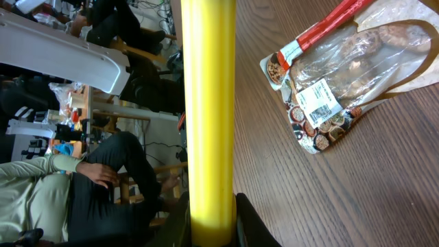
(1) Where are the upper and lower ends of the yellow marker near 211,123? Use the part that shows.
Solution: 208,0 and 214,246
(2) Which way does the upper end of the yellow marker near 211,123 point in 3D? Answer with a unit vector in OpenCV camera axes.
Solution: x=-0.01, y=-0.98, z=-0.20
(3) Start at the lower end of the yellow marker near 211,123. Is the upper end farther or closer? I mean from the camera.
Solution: Closer.
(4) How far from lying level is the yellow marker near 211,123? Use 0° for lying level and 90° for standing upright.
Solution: 16 deg.
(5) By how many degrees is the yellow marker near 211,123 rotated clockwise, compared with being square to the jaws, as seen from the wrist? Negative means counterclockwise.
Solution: -1
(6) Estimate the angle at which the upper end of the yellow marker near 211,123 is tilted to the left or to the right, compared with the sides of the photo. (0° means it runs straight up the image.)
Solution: 1 deg to the left.
